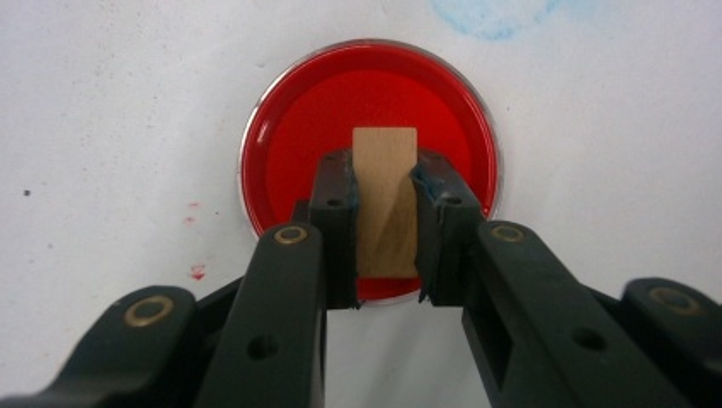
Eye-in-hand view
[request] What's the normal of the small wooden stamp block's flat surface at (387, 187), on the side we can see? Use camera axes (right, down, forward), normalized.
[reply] x=-0.03, y=0.09, z=-1.00
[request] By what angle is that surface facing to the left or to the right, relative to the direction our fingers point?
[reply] left by 1°
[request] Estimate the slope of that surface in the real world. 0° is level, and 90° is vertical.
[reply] 6°
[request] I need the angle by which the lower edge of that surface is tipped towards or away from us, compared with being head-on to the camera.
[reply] away by 3°
